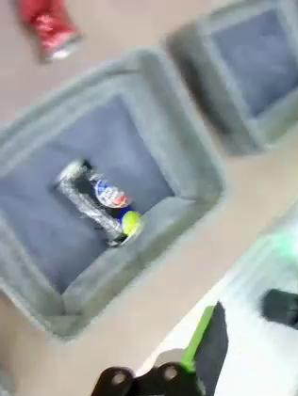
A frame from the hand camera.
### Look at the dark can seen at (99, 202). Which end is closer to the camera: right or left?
left

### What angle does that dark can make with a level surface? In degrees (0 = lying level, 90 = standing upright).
2 degrees

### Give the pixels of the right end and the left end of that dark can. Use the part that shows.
(135, 236) and (65, 167)

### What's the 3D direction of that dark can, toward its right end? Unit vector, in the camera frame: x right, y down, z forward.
(0.69, 0.68, 0.25)

